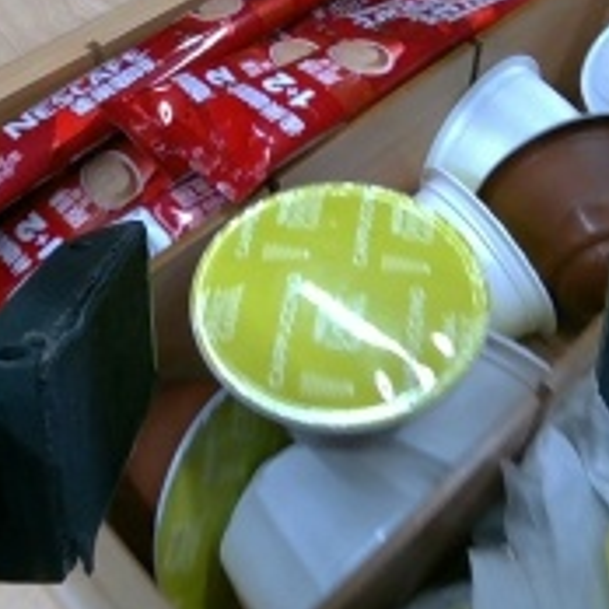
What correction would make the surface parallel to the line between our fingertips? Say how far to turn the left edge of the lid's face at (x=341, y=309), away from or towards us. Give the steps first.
Normal (right, down, forward): (-0.06, -0.52, -0.85)
Line between the fingertips: (1.00, 0.01, -0.01)
Result: Turn it 3° towards us.
